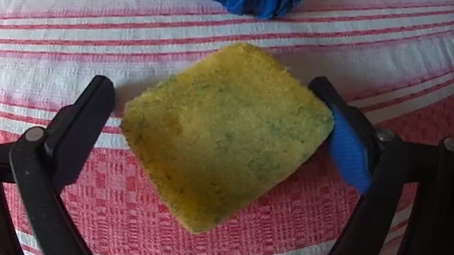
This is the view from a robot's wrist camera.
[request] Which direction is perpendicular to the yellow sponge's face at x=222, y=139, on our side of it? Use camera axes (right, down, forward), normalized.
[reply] (0.02, -0.15, -0.99)
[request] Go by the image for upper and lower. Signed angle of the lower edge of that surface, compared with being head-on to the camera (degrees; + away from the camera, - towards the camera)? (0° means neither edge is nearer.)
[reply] -6
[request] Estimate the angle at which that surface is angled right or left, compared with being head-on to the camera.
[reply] 0°
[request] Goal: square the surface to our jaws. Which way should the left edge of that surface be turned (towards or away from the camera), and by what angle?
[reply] turn it towards the camera by 3°
